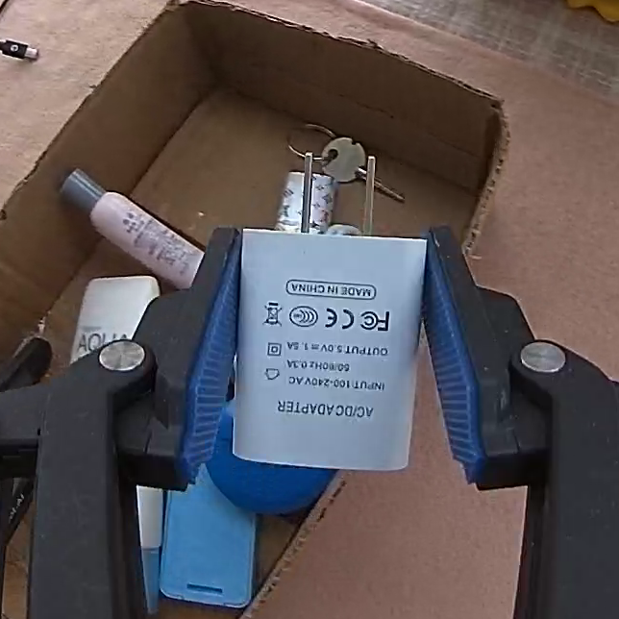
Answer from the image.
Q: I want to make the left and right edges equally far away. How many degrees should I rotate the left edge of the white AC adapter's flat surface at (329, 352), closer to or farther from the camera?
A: turn it closer to the camera by 4 degrees
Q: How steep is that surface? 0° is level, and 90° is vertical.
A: 23 degrees
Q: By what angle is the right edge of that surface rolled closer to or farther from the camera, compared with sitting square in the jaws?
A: closer by 4 degrees
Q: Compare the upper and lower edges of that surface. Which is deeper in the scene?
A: lower
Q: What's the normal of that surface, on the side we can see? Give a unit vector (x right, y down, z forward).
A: x=-0.09, y=0.14, z=-0.99
